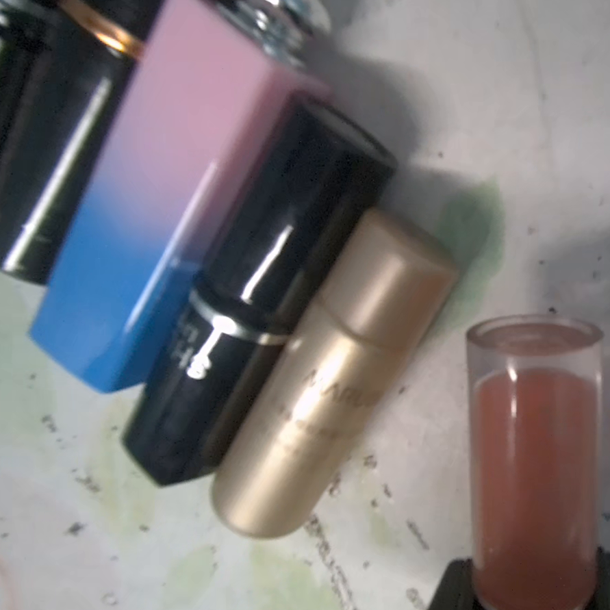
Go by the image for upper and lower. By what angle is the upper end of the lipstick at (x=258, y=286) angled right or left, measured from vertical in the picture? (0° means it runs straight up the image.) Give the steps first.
Ends: upper (x=354, y=123); lower (x=145, y=479)
Result: right by 30 deg
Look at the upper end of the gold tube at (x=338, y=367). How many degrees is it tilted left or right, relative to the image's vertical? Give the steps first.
Ends: upper (x=420, y=230); lower (x=238, y=532)
Result: right by 31 deg
